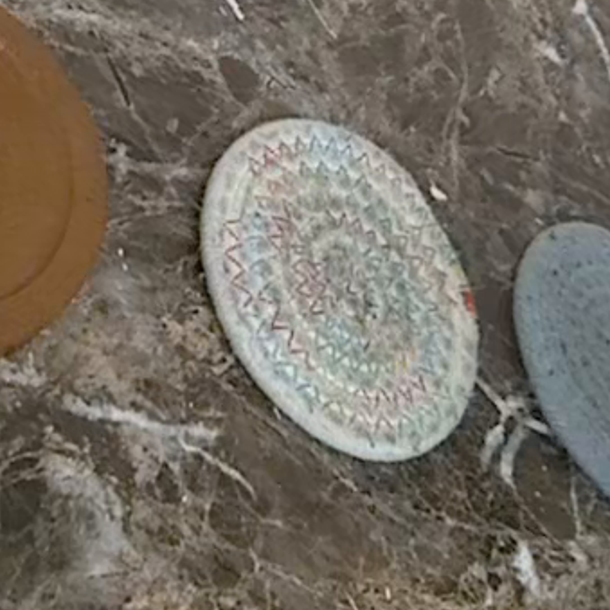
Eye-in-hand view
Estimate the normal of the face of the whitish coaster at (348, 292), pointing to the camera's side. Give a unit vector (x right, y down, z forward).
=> (0.59, -0.38, -0.71)
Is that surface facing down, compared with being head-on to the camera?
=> no
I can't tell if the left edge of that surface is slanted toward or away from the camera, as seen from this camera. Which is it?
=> toward
